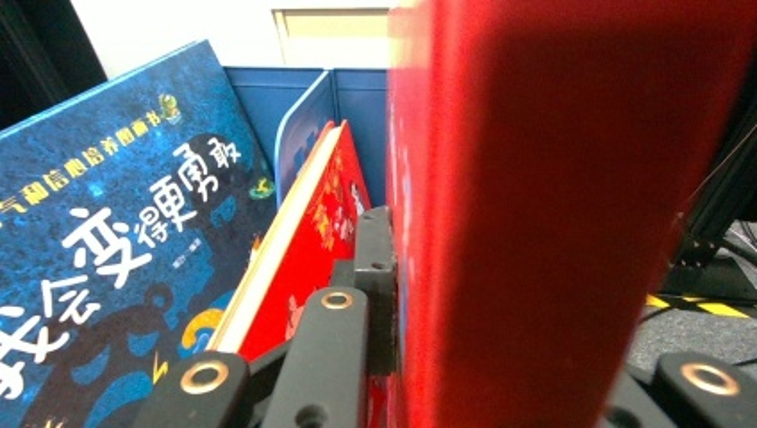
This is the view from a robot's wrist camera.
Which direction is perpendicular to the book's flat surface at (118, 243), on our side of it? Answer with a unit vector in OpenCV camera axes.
[0.93, -0.01, -0.37]
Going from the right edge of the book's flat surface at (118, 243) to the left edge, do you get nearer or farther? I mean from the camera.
Nearer
